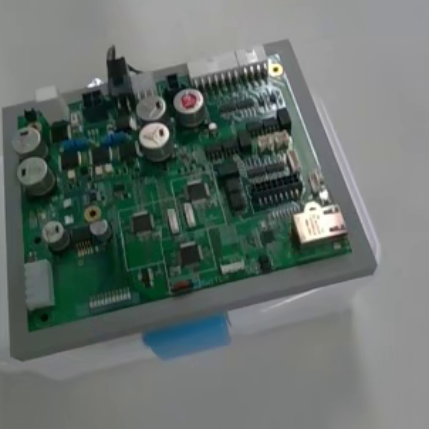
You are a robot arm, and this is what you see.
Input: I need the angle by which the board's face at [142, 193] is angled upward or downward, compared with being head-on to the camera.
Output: 27° up
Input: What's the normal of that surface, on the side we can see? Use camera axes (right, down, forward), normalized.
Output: x=-0.10, y=-0.41, z=-0.91
